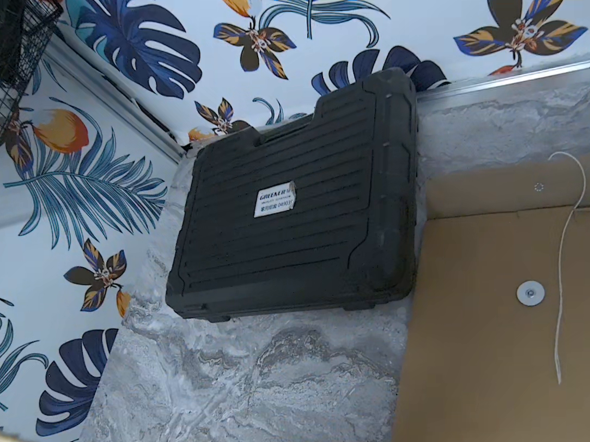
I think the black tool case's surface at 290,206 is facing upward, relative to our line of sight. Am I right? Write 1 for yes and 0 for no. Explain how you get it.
Normal (right, down, forward): (-0.54, -0.49, -0.69)
Result: 1
